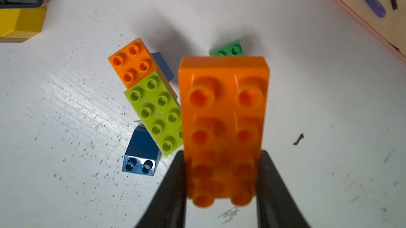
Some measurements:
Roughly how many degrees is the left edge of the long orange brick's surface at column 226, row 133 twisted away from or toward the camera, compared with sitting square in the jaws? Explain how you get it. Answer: Normal (right, down, forward): [-0.03, 0.52, -0.85]
Line between the fingertips: [1.00, 0.02, -0.08]
Result: Toward by 2 degrees
